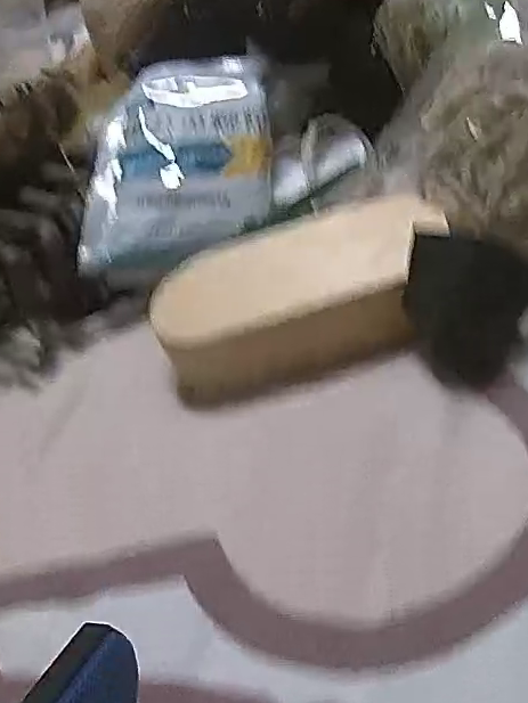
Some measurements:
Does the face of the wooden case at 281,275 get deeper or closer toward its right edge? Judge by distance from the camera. Closer
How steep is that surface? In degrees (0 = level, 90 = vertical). 5°
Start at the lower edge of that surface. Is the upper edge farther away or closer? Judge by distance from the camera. Farther away
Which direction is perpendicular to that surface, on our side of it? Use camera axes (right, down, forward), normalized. x=-0.35, y=-0.67, z=-0.66
